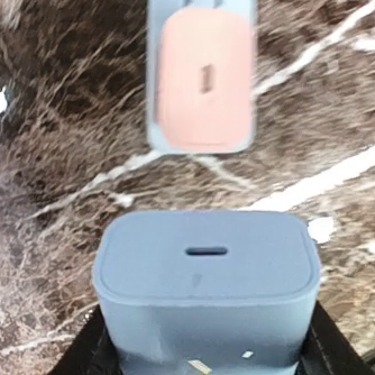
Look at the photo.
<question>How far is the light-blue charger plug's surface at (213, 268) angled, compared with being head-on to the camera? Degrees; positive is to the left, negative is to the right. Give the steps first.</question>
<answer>Normal (right, down, forward): x=-0.03, y=-0.83, z=-0.55
Result: 0</answer>
